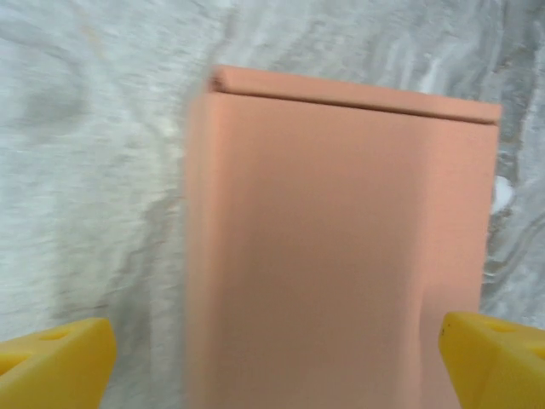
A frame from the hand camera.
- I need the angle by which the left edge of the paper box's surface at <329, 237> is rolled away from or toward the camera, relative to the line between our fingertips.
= toward the camera by 18°
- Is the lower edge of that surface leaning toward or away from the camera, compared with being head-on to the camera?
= away from the camera
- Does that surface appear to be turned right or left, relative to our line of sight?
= right
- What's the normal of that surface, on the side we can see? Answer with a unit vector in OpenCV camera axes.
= (0.31, 0.12, -0.94)
